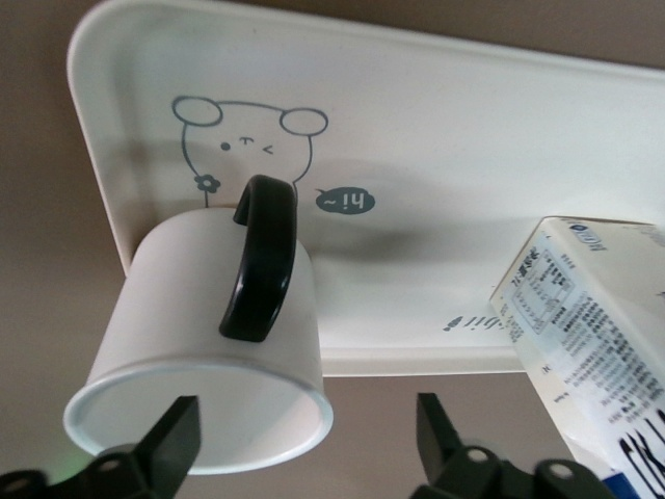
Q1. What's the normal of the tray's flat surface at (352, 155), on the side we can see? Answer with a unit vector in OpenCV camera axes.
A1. x=0.10, y=0.68, z=-0.73

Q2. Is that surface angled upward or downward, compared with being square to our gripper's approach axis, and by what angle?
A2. 39° downward.

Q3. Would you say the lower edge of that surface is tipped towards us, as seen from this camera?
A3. No.

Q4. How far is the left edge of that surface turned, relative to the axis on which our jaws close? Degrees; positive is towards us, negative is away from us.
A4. 5

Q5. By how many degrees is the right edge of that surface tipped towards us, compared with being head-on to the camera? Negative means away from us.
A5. -9

